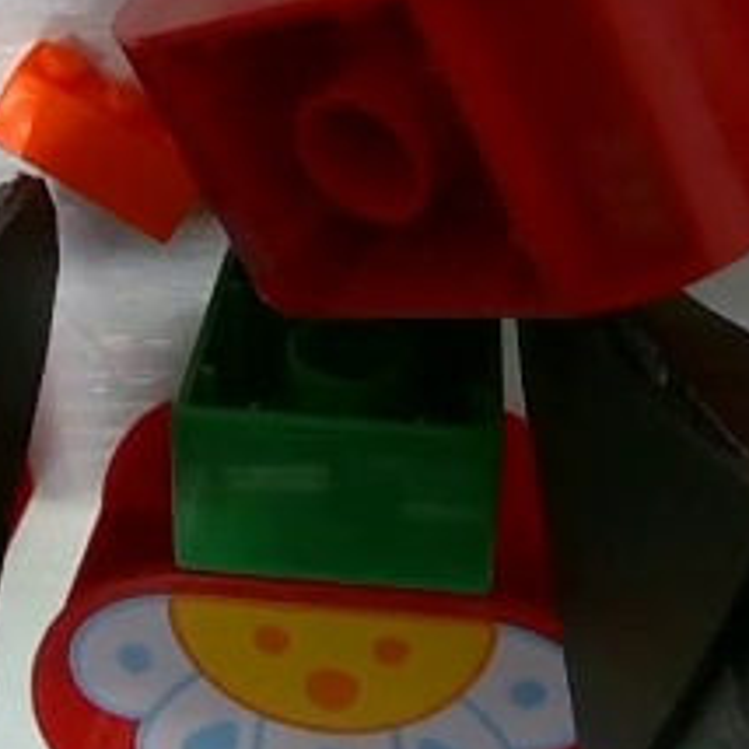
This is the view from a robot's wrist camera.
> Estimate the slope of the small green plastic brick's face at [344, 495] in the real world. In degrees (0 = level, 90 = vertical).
3°
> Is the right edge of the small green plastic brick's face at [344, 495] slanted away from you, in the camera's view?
no
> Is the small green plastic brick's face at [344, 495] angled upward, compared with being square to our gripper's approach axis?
yes
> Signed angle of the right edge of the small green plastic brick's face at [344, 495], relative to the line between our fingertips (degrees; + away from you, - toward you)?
-7
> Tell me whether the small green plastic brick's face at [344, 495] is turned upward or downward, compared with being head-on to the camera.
down
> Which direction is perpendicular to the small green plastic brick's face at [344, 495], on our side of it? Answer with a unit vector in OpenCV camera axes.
(-0.10, 0.54, -0.84)
